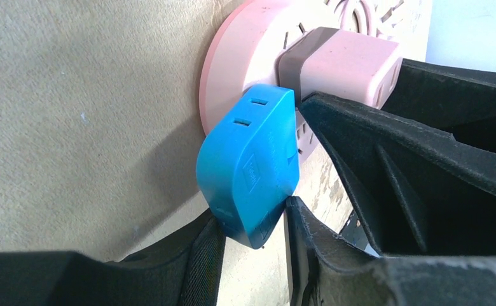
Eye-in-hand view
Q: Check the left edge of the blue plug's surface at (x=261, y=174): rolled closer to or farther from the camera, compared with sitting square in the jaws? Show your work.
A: Normal (right, down, forward): [0.81, 0.26, -0.52]
Line between the fingertips: [1.00, 0.01, -0.08]
Result: closer
